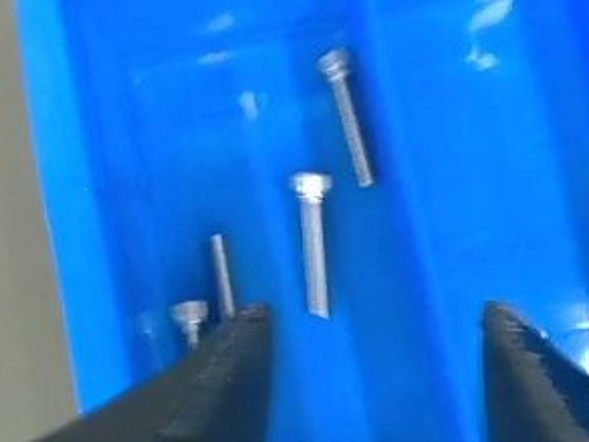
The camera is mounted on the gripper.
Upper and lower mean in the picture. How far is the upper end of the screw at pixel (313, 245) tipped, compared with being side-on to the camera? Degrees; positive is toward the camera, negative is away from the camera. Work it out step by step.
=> Ends: upper (308, 172); lower (318, 318)
Axis, lower to upper (right, down, forward): [-0.06, -0.99, 0.12]
Result: -5
